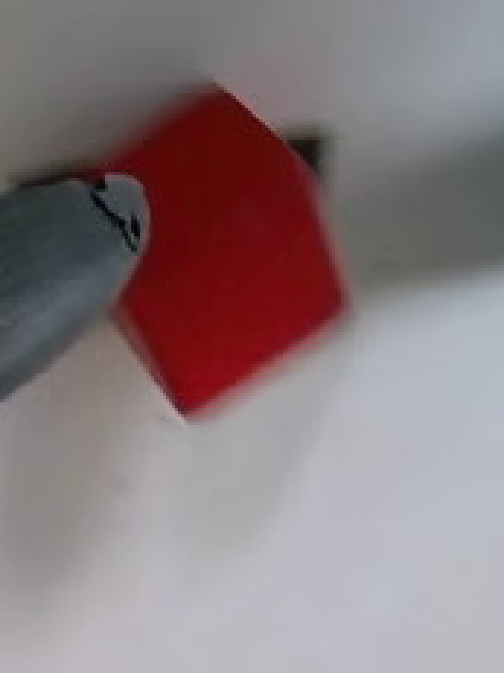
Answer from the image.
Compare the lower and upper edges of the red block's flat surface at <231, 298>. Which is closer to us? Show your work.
Normal (right, down, forward): x=0.41, y=0.50, z=-0.76
Result: the upper edge
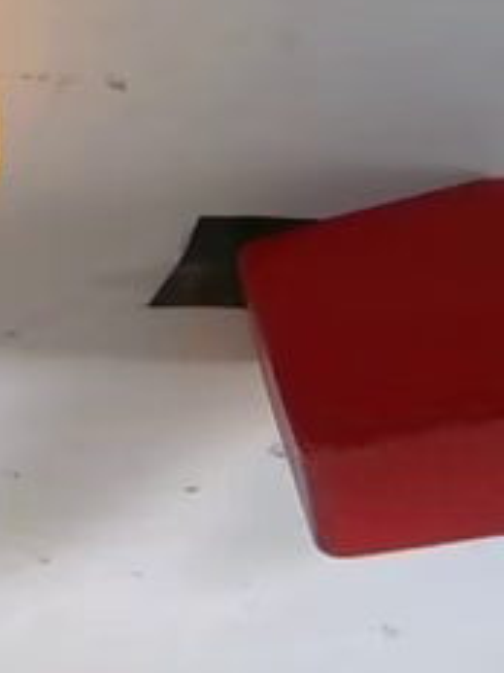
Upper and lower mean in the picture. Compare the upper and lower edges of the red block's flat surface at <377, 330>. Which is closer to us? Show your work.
Normal (right, down, forward): x=-0.14, y=-0.51, z=-0.85
Result: the lower edge
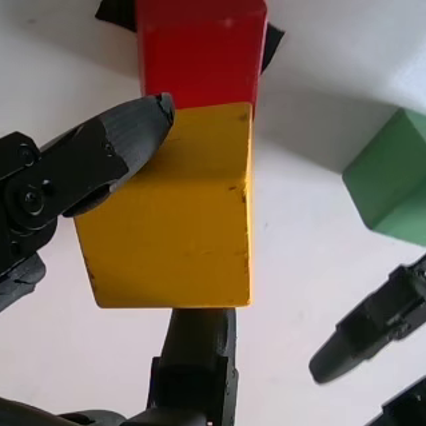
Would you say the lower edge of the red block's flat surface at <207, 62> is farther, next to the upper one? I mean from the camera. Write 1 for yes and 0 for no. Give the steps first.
Normal (right, down, forward): x=0.15, y=0.60, z=-0.79
Result: 1
